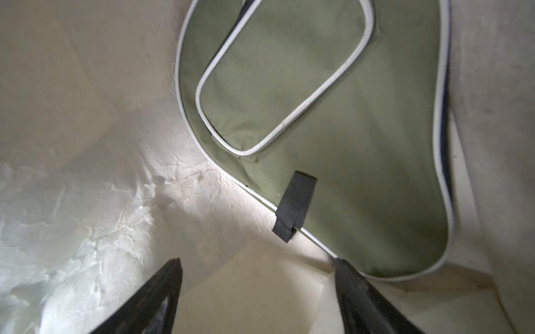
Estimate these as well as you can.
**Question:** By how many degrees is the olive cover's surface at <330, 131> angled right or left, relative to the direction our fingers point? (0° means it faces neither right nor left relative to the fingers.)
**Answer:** 21 degrees left

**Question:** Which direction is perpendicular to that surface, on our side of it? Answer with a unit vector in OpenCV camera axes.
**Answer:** x=-0.32, y=0.25, z=-0.91

